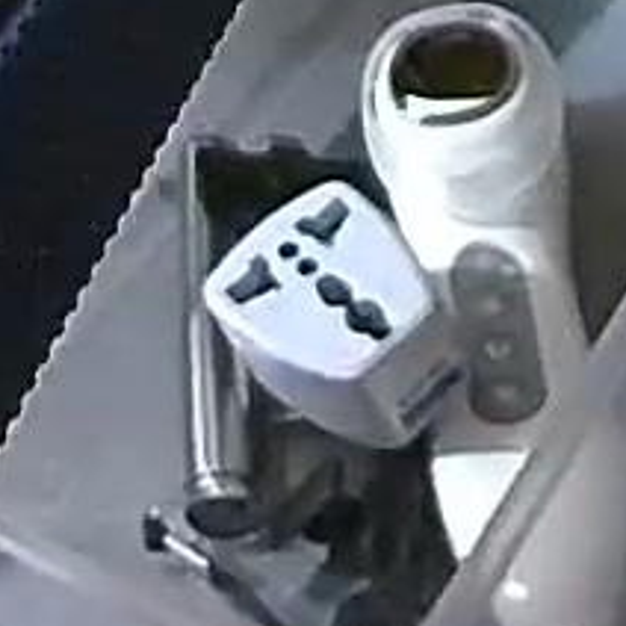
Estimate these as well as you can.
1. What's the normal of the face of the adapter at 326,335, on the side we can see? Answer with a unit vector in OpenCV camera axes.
[-0.28, -0.49, -0.83]
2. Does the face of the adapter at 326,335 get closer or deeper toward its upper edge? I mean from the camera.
Deeper.
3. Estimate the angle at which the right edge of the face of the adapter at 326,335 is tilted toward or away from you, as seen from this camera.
18 degrees toward.
